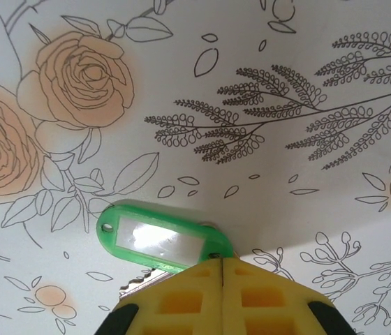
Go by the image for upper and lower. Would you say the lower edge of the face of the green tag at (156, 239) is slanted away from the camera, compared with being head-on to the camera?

Yes.

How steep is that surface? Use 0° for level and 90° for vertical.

1 degree.

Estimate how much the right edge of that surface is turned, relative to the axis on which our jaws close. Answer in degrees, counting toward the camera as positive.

2

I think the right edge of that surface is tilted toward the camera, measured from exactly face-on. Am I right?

Yes.

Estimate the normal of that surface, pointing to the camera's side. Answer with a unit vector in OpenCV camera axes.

[-0.10, 0.40, -0.91]

